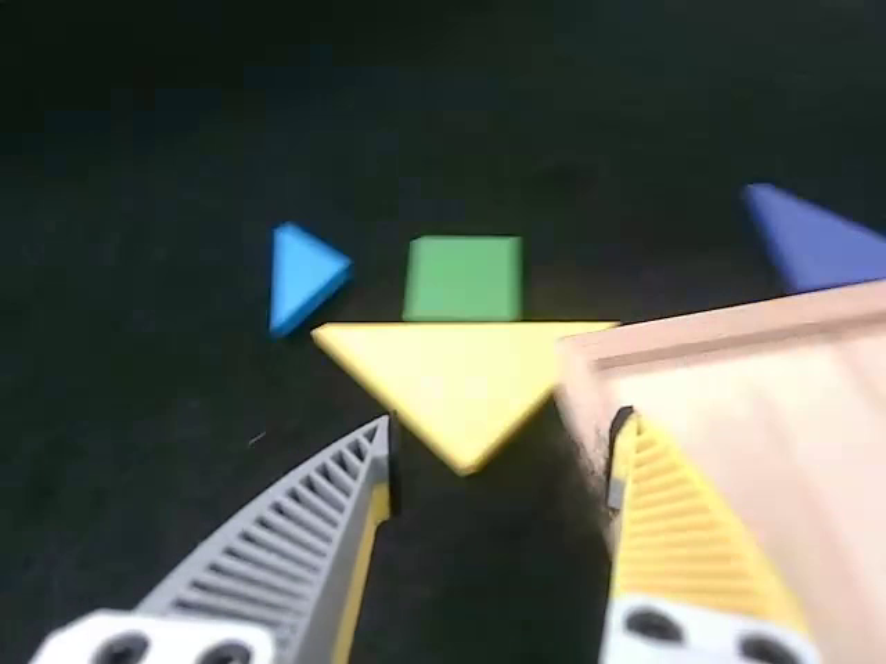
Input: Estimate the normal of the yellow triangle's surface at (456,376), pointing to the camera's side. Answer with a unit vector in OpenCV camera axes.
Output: (-0.09, -0.49, -0.87)
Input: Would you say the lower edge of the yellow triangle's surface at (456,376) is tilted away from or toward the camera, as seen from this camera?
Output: toward
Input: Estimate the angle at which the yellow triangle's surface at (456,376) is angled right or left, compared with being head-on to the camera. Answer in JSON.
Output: {"direction": "left", "degrees": 5}
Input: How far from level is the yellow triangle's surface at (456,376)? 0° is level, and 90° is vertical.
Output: 1 deg
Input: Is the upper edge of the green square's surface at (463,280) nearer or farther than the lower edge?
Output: farther
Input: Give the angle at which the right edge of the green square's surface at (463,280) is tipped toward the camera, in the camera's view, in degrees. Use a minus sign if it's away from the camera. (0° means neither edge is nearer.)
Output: 4
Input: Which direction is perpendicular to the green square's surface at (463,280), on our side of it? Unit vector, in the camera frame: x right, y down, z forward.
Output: (-0.08, -0.48, -0.87)
